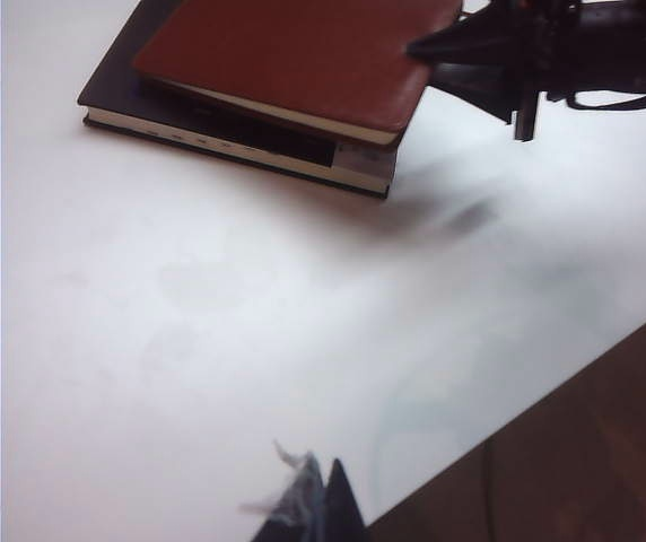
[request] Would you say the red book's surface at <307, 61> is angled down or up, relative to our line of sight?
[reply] up
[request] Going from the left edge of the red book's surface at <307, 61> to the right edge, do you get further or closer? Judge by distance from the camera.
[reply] closer
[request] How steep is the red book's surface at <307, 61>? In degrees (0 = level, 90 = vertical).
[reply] 19°
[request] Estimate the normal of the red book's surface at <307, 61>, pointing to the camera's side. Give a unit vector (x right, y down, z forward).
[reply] [-0.18, -0.45, -0.87]
